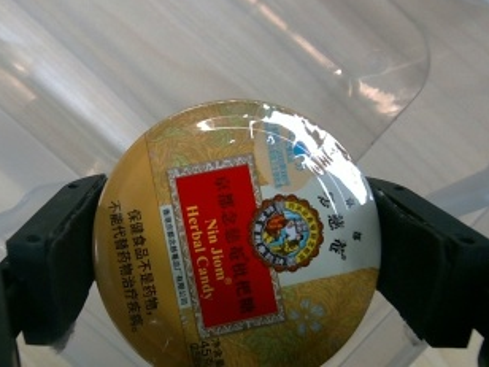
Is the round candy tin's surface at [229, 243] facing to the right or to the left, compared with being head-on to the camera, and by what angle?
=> to the right by 7°
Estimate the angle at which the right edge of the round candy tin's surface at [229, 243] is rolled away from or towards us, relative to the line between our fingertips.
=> away from us by 2°
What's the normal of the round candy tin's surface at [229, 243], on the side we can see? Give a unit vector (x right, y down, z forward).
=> (0.17, -0.04, -0.98)
